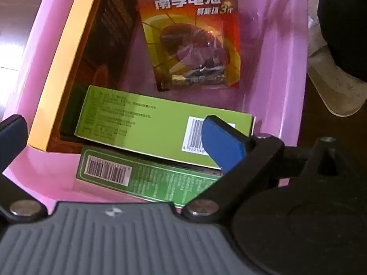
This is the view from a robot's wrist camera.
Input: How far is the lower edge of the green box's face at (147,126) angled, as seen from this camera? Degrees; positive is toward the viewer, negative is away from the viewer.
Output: 7
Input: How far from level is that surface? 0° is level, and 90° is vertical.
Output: 2 degrees.
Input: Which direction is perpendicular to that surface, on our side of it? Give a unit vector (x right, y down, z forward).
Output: x=-0.06, y=-0.08, z=-0.99
